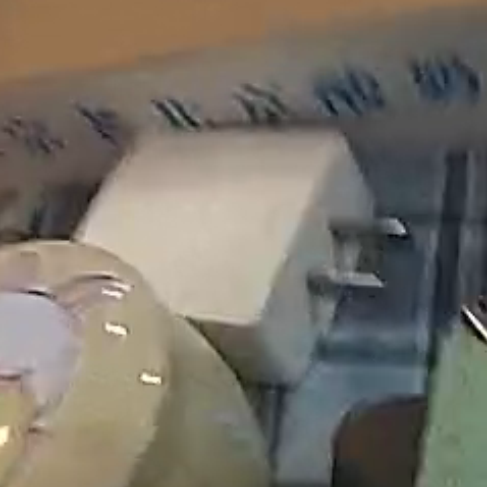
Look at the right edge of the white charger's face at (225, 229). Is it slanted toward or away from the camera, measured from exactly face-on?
Toward
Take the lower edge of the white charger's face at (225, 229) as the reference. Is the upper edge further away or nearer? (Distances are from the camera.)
Further away
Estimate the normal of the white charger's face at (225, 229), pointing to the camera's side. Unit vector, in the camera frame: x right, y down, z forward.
x=-0.38, y=-0.62, z=-0.68
